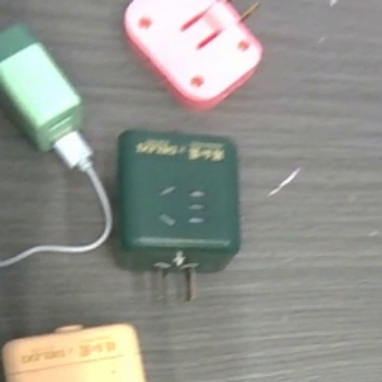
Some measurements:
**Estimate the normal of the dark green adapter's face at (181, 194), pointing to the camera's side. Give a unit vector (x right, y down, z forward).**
(0.15, -0.27, -0.95)

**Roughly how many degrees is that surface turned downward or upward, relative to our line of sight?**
upward by 15°

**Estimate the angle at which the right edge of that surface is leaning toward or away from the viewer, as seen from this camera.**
away from the viewer by 8°

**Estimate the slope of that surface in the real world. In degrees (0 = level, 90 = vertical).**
3°

